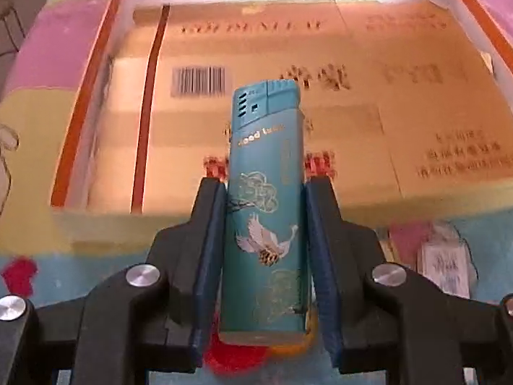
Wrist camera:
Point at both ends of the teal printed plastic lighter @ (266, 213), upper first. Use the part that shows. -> (268, 79) and (263, 345)
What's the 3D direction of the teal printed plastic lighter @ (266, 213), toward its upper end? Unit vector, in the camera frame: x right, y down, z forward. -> x=0.03, y=-0.92, z=0.38
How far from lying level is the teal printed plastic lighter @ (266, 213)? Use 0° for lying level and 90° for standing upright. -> 9°
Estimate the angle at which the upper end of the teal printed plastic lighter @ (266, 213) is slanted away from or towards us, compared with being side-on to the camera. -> away by 22°
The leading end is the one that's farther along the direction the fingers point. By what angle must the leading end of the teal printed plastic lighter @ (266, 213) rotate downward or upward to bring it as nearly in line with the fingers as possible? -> turn it down by 37°
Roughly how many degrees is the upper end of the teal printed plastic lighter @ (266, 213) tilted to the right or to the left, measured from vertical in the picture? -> right by 1°
